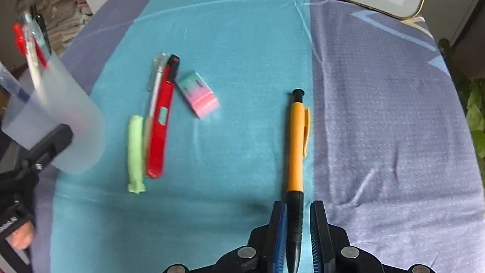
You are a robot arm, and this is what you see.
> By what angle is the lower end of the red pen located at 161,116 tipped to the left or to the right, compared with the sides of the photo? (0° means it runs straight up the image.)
10° to the left
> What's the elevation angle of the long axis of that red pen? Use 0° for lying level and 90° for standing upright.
1°
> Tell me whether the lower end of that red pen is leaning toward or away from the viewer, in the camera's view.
toward the viewer
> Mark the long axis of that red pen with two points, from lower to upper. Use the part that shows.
154,178 and 175,55
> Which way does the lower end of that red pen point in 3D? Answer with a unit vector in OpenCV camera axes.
x=0.03, y=0.89, z=-0.45
